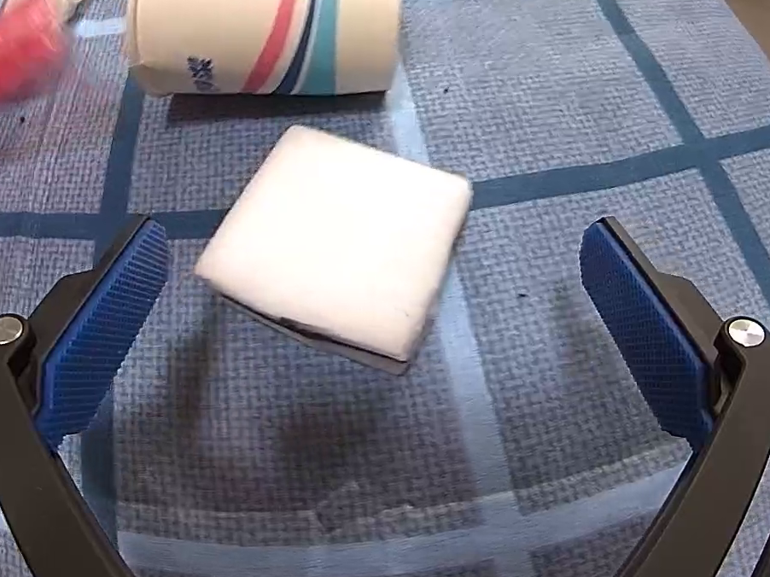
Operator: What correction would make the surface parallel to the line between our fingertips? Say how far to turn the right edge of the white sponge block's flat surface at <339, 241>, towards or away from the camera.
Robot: turn it 1° away from the camera
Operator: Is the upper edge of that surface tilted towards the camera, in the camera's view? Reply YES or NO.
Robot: NO
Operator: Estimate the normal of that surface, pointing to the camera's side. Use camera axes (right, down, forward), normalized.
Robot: [0.00, -0.33, -0.94]
